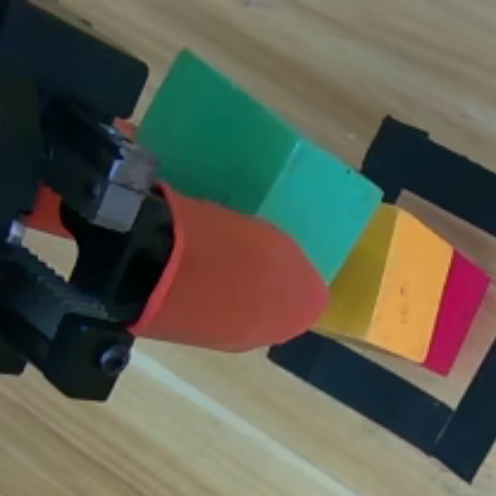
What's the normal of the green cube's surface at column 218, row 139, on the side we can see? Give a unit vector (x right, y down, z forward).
x=-0.57, y=-0.25, z=-0.78
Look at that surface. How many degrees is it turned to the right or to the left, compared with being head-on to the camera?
left by 38°
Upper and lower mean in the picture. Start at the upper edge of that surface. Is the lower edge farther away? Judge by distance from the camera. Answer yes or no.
no
